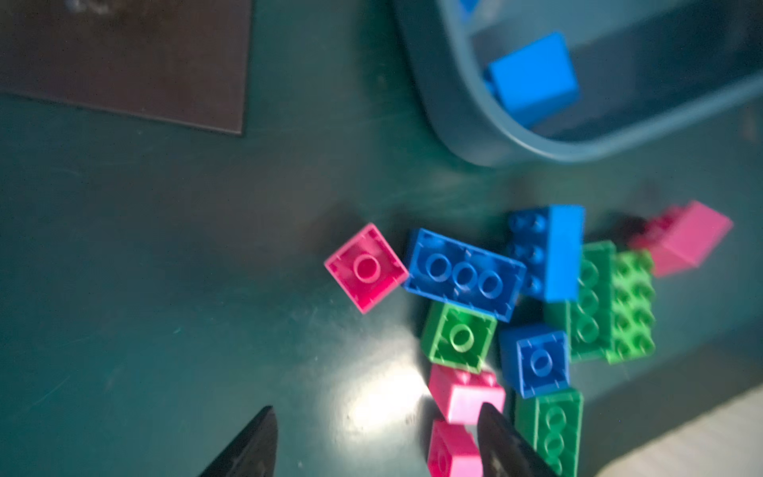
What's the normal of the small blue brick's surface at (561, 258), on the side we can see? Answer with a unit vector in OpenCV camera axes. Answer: x=0.13, y=0.06, z=-0.99
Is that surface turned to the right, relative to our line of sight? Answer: Yes
